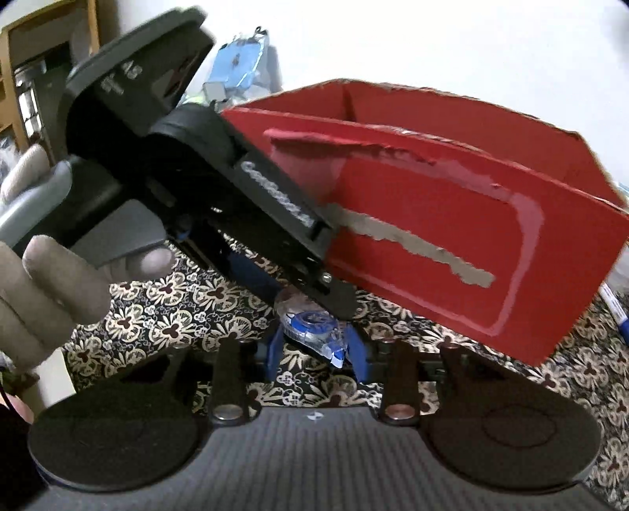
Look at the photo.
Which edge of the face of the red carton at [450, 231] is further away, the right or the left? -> The left edge.
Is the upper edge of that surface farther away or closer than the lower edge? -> Closer.
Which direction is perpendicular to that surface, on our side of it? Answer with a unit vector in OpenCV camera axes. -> x=-0.61, y=0.57, z=-0.55
